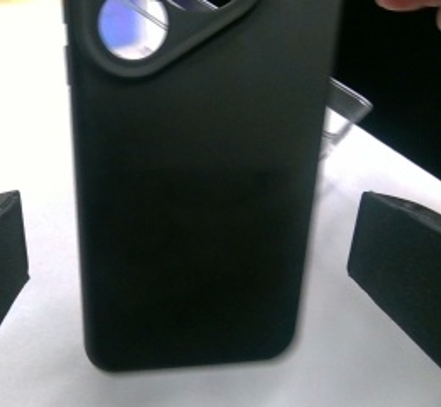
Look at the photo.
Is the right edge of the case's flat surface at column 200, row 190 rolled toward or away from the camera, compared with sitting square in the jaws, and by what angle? 7° away from the camera.
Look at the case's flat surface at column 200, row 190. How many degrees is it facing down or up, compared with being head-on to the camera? 13° down.
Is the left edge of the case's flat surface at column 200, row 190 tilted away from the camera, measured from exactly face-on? Nope.
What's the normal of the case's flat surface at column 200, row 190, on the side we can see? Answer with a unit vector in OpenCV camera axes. [0.31, 0.24, -0.92]
